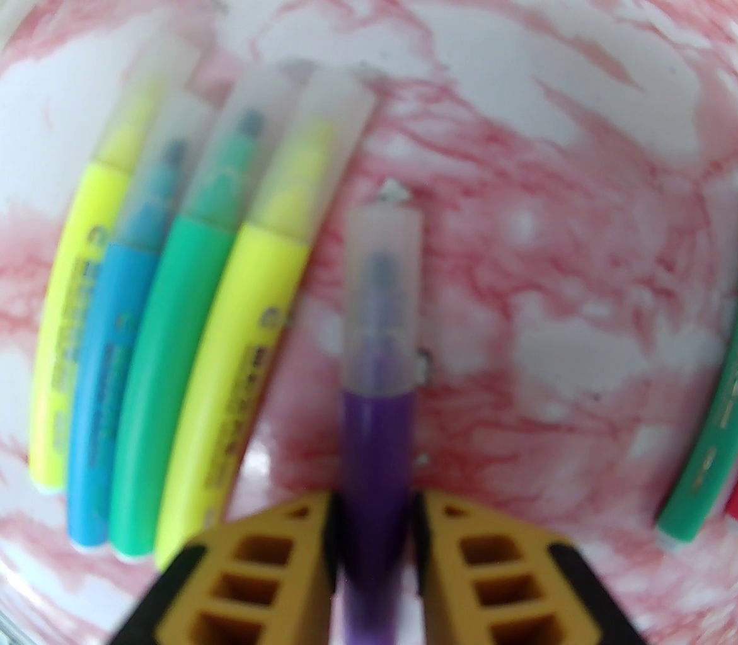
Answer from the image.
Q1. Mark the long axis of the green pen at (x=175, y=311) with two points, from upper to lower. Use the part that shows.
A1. (x=279, y=71) and (x=126, y=560)

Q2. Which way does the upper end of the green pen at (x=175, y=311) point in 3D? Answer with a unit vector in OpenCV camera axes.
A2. (0.36, -0.93, -0.05)

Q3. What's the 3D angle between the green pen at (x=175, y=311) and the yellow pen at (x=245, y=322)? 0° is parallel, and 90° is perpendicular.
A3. 1 degree

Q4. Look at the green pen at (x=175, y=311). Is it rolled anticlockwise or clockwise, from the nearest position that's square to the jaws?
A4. Clockwise

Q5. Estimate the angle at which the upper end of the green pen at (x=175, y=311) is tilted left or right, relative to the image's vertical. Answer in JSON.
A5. {"direction": "right", "degrees": 17}

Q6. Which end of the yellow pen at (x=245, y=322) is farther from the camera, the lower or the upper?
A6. The lower end

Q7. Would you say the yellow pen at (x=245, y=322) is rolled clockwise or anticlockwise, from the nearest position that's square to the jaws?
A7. Clockwise

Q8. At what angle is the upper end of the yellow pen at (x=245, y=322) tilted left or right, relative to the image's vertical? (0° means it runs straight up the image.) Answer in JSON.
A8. {"direction": "right", "degrees": 19}

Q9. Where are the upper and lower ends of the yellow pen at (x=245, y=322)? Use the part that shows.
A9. (x=349, y=75) and (x=178, y=573)

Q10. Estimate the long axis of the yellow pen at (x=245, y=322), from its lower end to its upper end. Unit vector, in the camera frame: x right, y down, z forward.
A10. (0.36, -0.93, -0.07)

